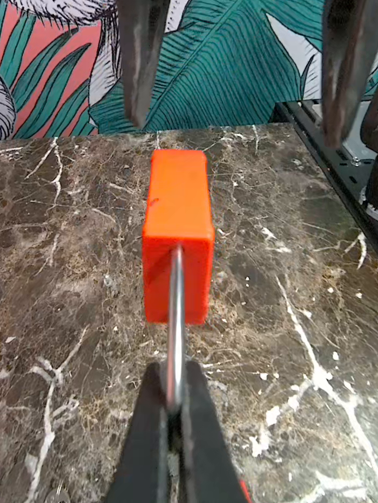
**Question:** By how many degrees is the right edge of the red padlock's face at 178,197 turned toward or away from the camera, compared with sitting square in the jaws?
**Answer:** 0 deg.

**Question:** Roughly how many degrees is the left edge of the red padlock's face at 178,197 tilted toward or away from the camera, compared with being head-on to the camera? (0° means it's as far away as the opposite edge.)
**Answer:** 1 deg toward.

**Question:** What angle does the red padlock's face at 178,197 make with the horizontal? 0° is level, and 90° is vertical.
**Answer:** 3 deg.

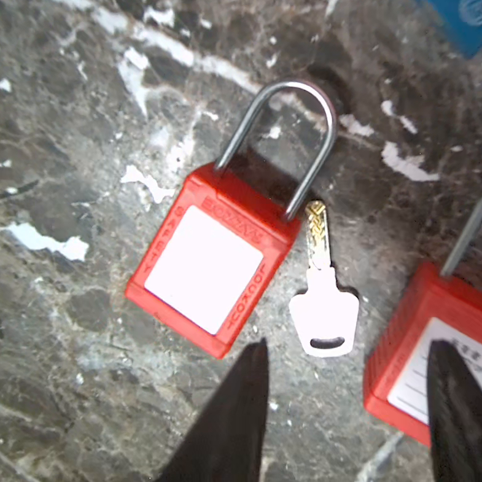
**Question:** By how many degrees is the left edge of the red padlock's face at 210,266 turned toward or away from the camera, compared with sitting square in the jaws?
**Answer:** 3 deg away.

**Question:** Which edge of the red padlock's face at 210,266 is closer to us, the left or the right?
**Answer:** Right.

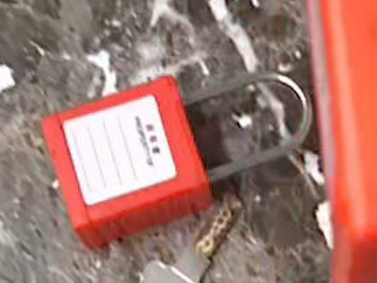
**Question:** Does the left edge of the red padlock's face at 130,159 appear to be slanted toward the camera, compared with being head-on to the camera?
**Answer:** No.

